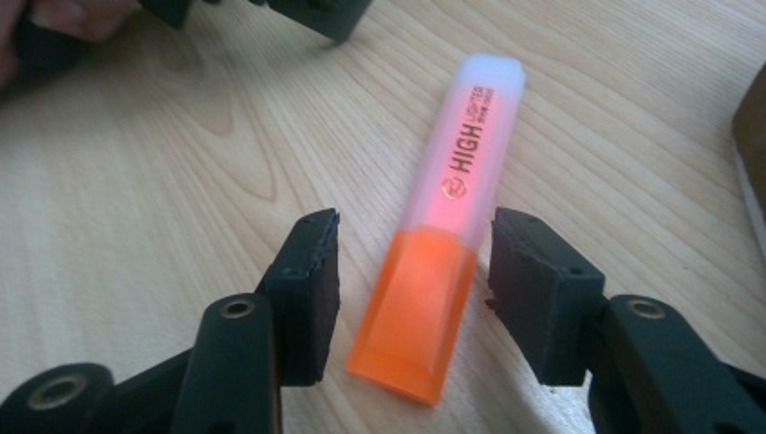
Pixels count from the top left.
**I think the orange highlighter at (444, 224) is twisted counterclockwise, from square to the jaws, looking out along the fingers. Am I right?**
No.

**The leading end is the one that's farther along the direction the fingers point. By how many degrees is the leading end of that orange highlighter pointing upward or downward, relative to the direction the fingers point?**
46° upward.

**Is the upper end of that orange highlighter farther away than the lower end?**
Yes.

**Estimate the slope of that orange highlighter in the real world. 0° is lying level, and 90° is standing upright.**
3°.

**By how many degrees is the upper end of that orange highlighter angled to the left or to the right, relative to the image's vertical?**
16° to the right.

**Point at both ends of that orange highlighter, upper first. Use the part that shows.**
(493, 54) and (394, 391)

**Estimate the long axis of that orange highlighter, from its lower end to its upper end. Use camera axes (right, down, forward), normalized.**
(0.32, -0.85, 0.42)

